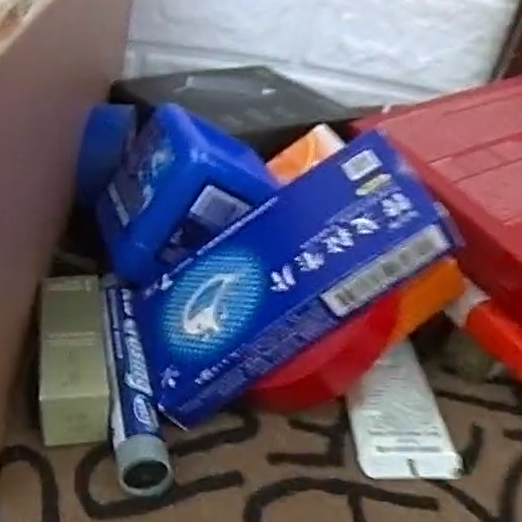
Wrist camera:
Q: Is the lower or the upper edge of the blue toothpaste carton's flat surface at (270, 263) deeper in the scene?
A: Upper
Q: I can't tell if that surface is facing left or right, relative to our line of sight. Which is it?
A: Left
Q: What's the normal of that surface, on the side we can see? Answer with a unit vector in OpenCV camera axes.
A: x=-0.49, y=-0.55, z=-0.68
